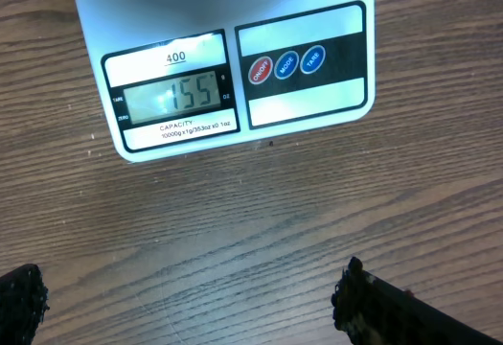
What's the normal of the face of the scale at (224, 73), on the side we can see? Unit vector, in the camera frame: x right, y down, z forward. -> [0.17, 0.31, -0.93]
